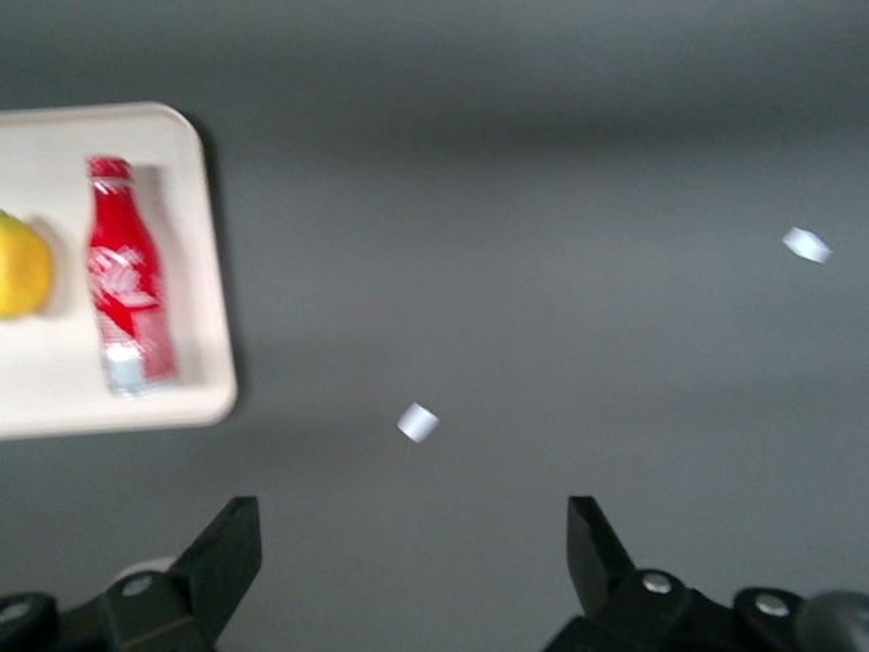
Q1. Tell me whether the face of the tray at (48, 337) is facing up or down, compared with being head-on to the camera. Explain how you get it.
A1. Normal (right, down, forward): (0.01, 0.17, -0.99)
Result: Down.

